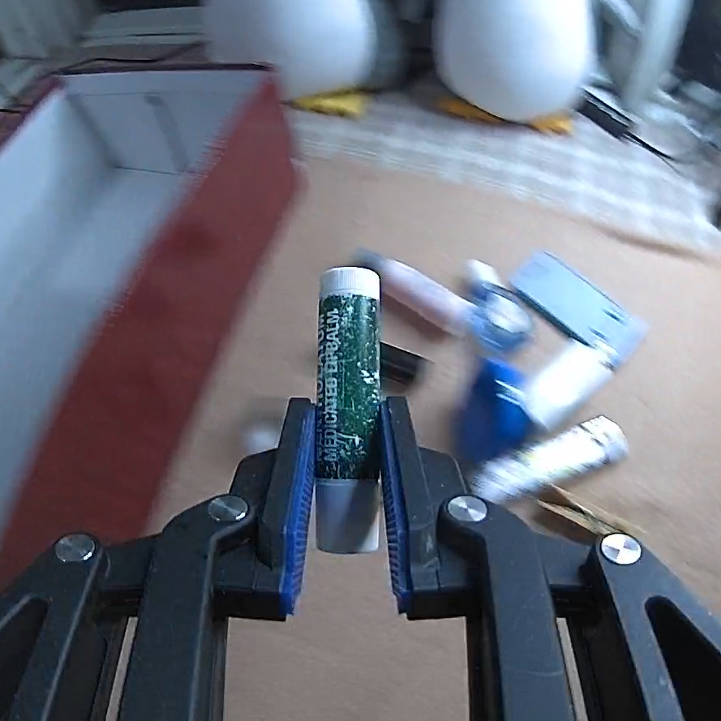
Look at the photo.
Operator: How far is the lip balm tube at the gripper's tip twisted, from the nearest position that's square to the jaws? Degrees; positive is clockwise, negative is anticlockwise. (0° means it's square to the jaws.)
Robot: 1
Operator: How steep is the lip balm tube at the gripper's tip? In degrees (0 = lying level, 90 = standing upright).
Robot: 15 degrees
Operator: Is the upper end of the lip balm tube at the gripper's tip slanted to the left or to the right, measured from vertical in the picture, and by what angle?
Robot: 1 degree to the right
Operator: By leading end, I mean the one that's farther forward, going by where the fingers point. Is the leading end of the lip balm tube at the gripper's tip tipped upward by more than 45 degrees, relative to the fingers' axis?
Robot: yes
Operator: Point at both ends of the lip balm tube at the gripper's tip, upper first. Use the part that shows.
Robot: (350, 266) and (347, 554)
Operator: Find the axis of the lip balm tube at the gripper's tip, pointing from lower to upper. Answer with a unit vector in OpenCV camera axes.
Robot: (0.00, -0.98, 0.18)
